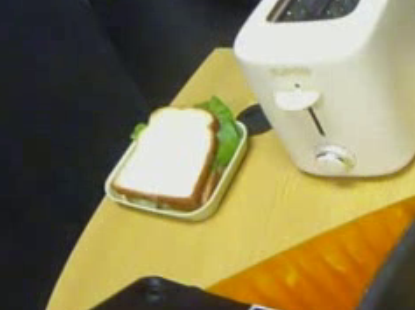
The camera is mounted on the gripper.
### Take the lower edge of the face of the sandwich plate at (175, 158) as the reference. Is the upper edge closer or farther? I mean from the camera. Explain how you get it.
Normal (right, down, forward): [-0.37, -0.64, -0.67]
Result: Farther

